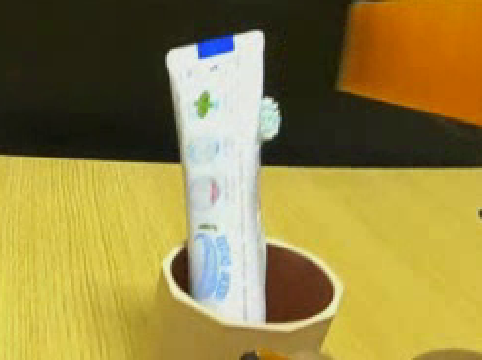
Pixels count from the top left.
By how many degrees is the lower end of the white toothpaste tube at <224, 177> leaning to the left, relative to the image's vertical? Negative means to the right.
-1
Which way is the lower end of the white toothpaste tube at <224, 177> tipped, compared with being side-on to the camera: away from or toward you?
Away
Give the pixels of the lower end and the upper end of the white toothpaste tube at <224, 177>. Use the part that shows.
<223, 322> and <218, 33>
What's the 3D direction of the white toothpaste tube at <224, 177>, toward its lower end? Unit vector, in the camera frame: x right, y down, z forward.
x=0.01, y=0.97, z=0.25
